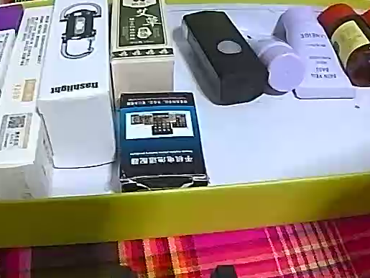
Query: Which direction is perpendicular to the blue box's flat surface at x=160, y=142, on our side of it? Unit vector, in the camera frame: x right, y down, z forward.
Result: [0.04, -0.68, -0.73]
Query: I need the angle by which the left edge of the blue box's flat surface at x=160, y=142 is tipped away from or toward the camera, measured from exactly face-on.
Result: 0 degrees
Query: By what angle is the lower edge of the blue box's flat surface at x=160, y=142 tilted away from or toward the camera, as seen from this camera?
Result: 42 degrees toward
